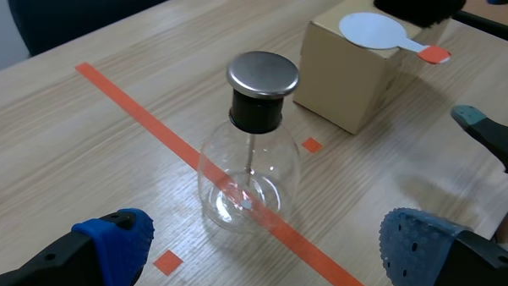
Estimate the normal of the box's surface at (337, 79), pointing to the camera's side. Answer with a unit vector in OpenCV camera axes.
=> x=-0.64, y=0.51, z=-0.58
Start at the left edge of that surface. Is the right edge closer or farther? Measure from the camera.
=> Closer.
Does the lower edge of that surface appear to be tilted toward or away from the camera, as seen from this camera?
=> Away.
